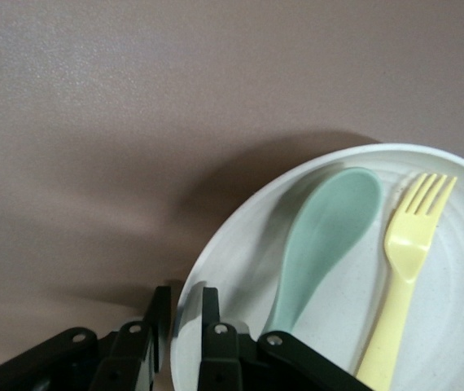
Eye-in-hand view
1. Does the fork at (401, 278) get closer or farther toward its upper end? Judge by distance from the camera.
closer
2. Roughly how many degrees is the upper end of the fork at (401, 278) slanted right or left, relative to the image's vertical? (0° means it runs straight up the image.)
right by 14°
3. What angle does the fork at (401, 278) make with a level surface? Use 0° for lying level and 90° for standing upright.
1°
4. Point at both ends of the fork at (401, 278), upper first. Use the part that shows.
(427, 172) and (374, 390)
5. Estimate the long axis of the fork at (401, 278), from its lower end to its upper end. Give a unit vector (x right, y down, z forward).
x=0.12, y=-0.98, z=-0.18
